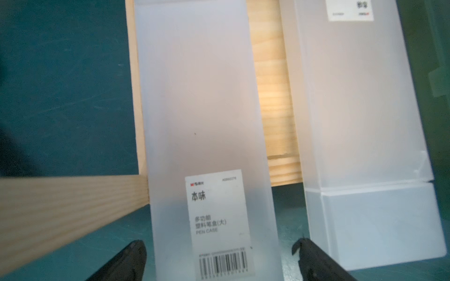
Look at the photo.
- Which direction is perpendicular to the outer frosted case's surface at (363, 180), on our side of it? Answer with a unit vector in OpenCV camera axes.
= [0.07, -0.26, -0.96]
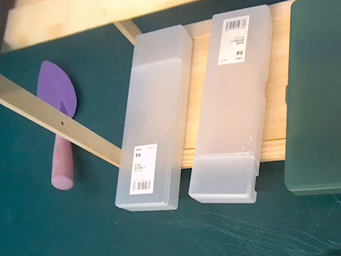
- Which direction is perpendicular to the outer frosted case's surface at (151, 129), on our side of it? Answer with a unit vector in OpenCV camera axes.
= [-0.48, -0.50, -0.72]
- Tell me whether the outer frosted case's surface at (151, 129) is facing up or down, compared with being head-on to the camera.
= up
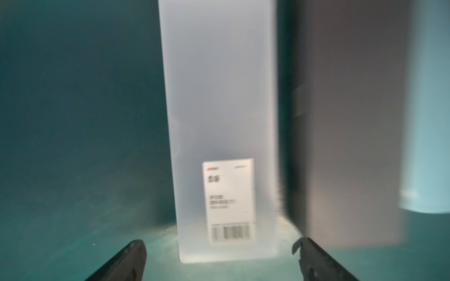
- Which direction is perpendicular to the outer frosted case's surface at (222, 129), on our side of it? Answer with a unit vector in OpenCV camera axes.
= [0.03, 0.06, -1.00]
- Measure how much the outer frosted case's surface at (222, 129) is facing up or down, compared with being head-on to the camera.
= 0°
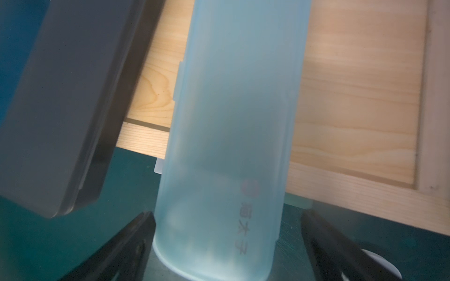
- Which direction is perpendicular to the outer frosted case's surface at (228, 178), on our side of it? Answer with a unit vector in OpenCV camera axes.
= [-0.09, -0.13, -0.99]
